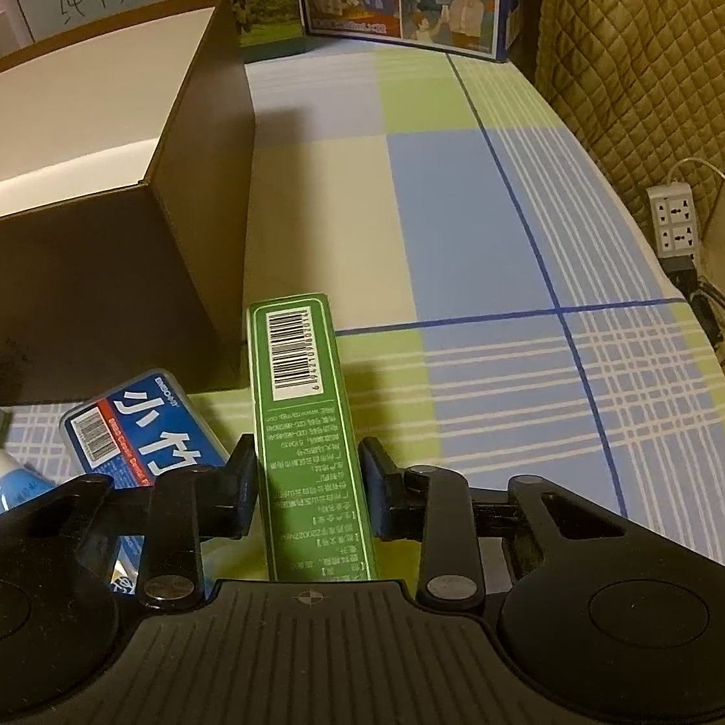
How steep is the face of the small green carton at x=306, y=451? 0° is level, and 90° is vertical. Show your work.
Normal (right, down, forward): [-0.02, -0.55, -0.83]
Up: [-0.03, -0.53, -0.85]
Result: 2°.
